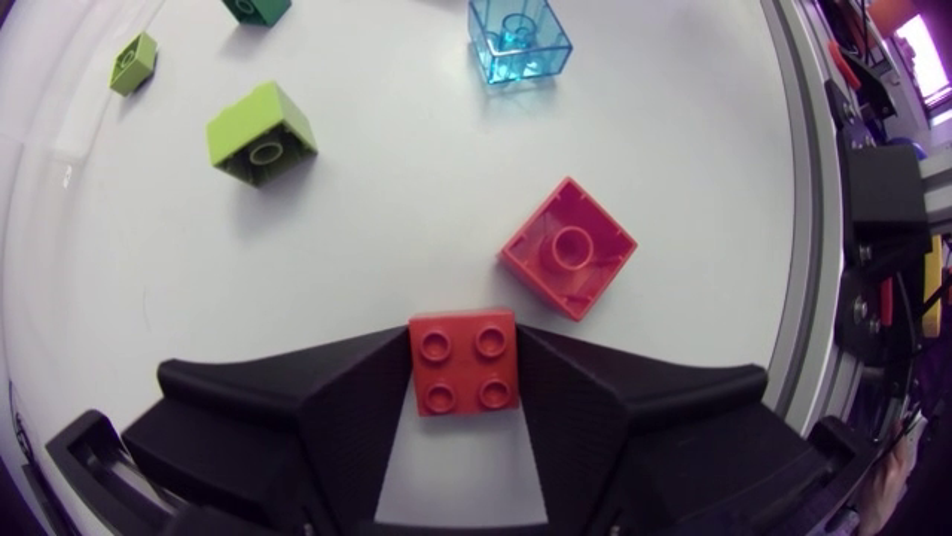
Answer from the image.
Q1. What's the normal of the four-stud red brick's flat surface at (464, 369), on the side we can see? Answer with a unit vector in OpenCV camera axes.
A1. [0.06, -0.02, -1.00]

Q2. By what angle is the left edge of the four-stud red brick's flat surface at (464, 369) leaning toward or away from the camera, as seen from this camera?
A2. Toward the camera by 2 degrees.

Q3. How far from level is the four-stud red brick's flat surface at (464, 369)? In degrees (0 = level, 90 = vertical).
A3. 1 degree.

